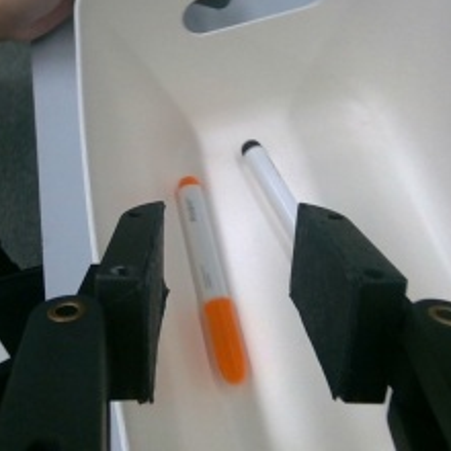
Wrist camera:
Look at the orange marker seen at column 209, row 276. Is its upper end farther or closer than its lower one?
Farther.
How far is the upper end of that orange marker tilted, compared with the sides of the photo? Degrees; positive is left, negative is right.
14
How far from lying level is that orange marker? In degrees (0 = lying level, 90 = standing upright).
0°.
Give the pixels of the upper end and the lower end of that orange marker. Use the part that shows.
column 184, row 177 and column 236, row 383
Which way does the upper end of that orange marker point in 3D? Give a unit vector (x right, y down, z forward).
x=-0.25, y=-0.88, z=0.40
